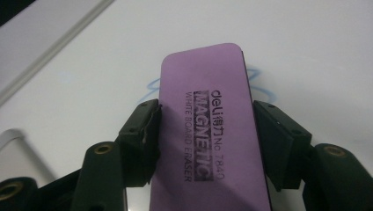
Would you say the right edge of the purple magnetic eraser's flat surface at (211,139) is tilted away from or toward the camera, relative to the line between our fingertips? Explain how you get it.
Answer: Normal (right, down, forward): (-0.24, -0.42, -0.87)
Line between the fingertips: (1.00, 0.01, 0.01)
Result: Toward.
